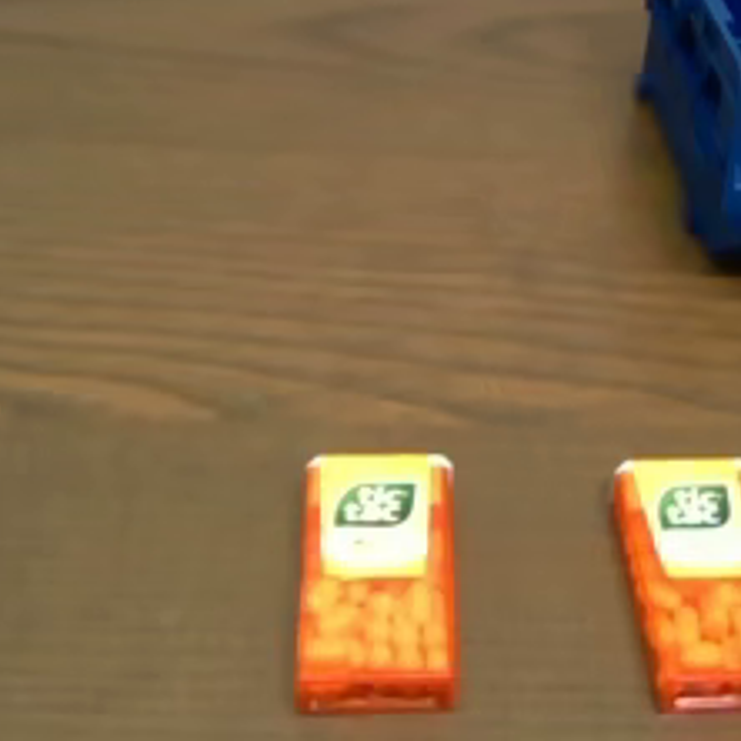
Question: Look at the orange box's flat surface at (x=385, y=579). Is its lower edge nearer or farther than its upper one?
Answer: Nearer

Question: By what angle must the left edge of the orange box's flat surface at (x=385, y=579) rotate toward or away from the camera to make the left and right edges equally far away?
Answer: Turn it away from the camera by 1°

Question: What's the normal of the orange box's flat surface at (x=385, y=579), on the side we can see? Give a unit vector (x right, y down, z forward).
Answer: (0.00, -0.69, -0.73)

